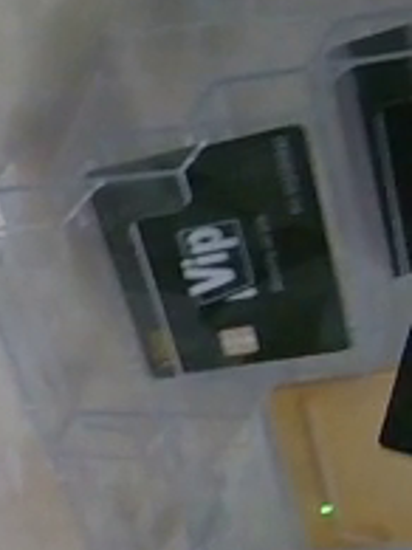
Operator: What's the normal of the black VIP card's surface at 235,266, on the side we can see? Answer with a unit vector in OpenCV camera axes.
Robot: [0.15, 0.62, -0.77]
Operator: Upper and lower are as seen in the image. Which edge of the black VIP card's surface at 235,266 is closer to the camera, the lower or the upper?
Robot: Upper
